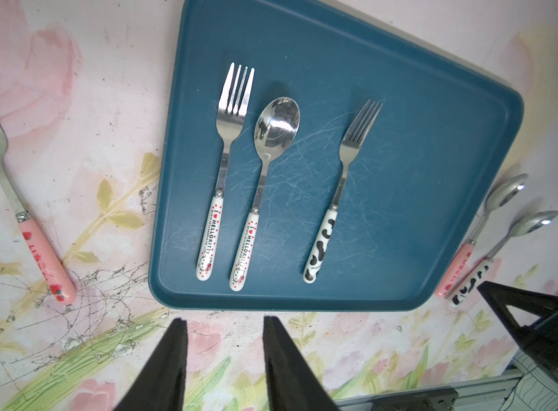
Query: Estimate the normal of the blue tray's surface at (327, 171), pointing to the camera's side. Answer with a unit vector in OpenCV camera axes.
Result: (0.41, 0.34, -0.85)
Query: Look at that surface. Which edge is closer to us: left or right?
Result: the left edge
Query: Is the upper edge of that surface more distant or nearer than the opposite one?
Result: nearer
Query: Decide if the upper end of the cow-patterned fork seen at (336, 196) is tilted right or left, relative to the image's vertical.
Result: right
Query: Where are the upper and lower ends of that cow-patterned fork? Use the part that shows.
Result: (367, 99) and (308, 283)
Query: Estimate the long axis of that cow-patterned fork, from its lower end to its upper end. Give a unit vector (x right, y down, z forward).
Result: (0.27, -0.95, -0.18)
